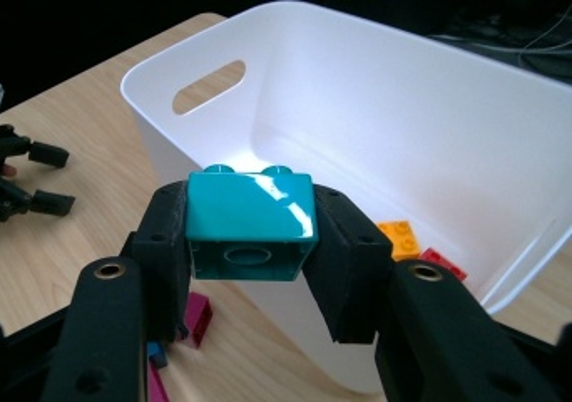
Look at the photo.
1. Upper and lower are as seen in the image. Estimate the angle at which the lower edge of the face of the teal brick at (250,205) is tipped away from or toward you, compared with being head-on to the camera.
27° toward
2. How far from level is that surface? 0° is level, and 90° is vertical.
13°
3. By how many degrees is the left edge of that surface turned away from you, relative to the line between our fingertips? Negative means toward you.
4
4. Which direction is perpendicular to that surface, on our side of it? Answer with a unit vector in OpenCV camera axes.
(0.10, -0.46, -0.88)
